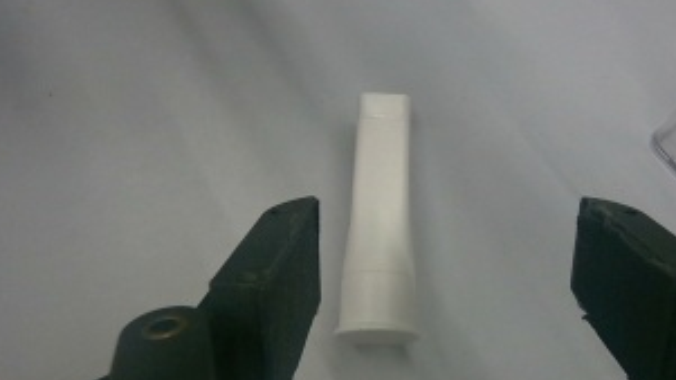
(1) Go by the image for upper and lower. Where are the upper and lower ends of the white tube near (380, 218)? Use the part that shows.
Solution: (385, 94) and (376, 343)
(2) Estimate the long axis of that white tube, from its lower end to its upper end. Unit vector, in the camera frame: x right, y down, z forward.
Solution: (0.07, -0.87, 0.48)
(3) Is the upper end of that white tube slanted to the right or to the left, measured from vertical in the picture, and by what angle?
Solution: Right by 2°
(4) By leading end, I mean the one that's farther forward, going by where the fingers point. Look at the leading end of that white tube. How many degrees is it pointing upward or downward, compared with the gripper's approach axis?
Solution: Up by 44°
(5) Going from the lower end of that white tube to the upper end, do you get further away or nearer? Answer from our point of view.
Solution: Further away
